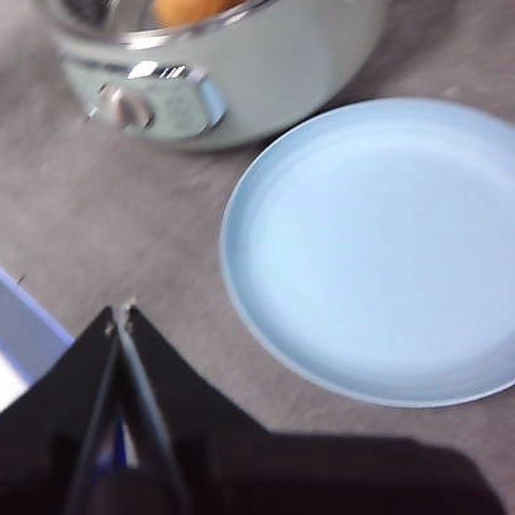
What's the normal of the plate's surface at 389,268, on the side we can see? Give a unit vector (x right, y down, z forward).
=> [-0.17, -0.37, -0.91]
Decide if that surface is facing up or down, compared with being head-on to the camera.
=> Up.
